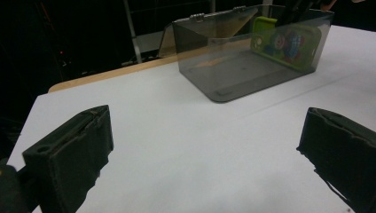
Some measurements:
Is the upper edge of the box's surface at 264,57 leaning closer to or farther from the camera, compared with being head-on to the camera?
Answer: Closer to the camera.
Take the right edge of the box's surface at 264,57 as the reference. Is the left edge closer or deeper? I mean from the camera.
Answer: Closer.
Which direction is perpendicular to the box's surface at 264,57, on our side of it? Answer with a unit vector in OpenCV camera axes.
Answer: [0.40, 0.48, -0.78]
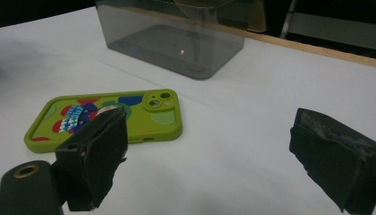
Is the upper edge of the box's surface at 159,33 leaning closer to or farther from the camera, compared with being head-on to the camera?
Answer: Closer to the camera.
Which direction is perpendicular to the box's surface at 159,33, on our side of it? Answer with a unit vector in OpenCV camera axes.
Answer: [-0.55, 0.53, -0.64]
